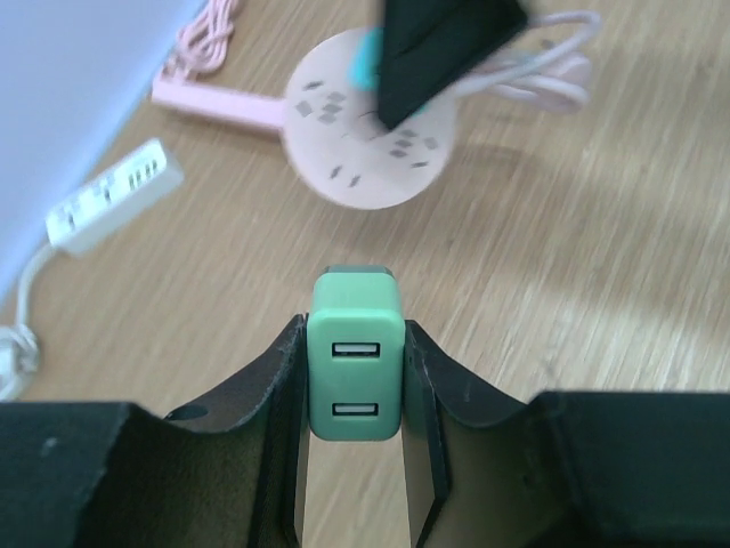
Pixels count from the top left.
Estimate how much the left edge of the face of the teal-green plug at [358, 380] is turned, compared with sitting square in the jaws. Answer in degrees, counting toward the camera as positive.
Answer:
2
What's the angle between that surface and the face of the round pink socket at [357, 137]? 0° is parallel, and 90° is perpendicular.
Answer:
12 degrees
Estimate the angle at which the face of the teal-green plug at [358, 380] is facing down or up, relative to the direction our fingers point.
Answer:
36 degrees up
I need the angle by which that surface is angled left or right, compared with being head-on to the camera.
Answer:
2 degrees right
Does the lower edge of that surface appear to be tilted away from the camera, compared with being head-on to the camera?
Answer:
yes
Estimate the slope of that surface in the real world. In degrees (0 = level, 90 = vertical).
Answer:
41 degrees
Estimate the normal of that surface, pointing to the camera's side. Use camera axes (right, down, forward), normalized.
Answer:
x=0.04, y=0.25, z=-0.97
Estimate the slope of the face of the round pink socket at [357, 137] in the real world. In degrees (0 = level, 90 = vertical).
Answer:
49 degrees
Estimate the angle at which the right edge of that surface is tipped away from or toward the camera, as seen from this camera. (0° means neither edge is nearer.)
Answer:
2 degrees toward the camera
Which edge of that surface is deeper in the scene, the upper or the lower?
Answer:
the lower edge
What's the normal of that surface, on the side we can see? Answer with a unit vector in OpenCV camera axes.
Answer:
x=-0.02, y=0.43, z=-0.90
